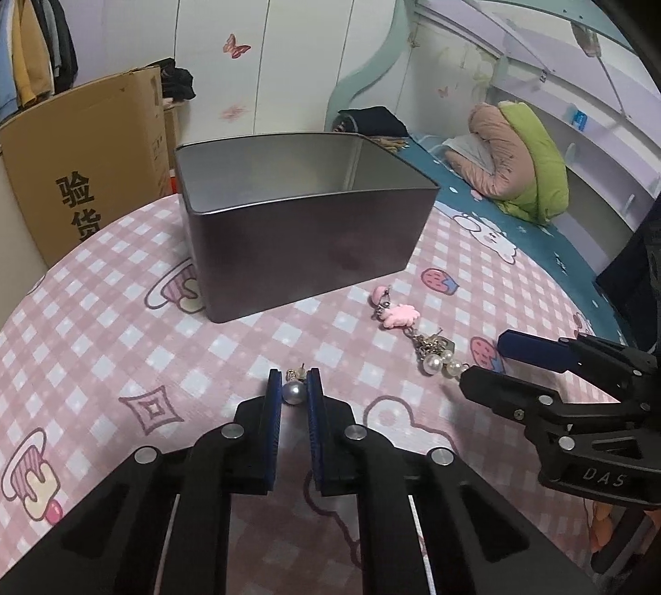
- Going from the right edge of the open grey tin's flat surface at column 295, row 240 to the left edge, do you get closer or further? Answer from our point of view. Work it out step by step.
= Normal (right, down, forward): x=0.48, y=0.71, z=-0.51
Result: Closer.
